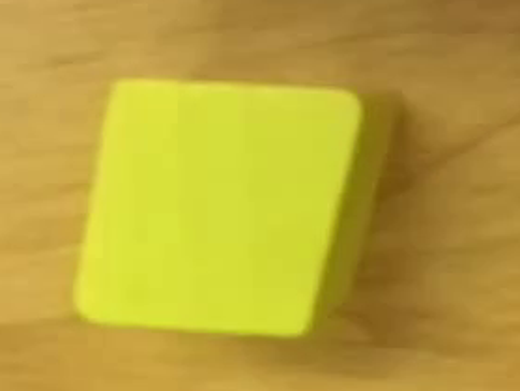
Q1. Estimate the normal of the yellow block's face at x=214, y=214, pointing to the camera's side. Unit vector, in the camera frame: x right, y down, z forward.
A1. [-0.23, 0.06, -0.97]

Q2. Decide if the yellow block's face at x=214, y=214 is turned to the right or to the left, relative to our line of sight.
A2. Left

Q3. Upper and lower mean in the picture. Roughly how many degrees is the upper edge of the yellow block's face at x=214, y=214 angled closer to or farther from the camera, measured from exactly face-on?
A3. 4° closer

